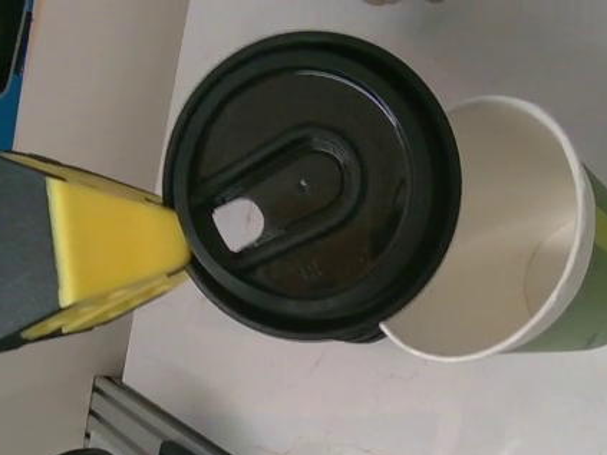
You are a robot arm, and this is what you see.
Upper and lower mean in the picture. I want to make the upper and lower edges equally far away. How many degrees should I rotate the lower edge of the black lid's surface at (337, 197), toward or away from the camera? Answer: Turn it 9 degrees away from the camera
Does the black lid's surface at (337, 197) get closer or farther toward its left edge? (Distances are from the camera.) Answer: Farther
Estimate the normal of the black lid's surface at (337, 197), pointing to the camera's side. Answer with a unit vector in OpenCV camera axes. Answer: (-0.41, -0.09, -0.91)
